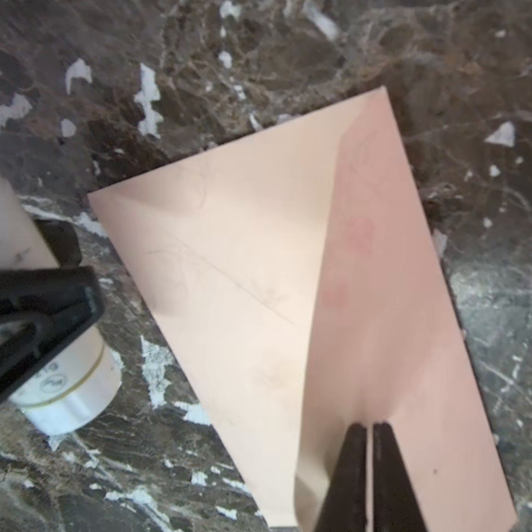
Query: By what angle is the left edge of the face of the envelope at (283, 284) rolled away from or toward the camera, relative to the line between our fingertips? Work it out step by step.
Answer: Normal (right, down, forward): (-0.43, 0.50, -0.75)
Line between the fingertips: (0.97, 0.02, -0.25)
Result: 13 degrees away from the camera
